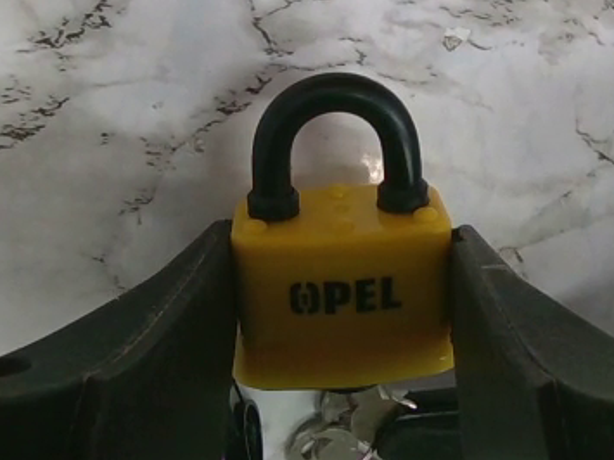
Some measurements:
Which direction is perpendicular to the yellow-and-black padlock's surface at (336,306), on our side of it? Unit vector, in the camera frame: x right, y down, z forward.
(0.03, 0.43, -0.90)

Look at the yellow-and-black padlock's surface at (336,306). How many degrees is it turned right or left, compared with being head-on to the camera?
5° right

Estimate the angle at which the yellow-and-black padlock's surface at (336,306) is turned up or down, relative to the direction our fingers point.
31° up

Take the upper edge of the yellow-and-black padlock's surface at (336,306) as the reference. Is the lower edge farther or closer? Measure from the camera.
farther

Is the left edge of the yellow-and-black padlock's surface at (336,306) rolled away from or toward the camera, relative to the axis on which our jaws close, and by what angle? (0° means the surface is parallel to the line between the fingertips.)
7° toward

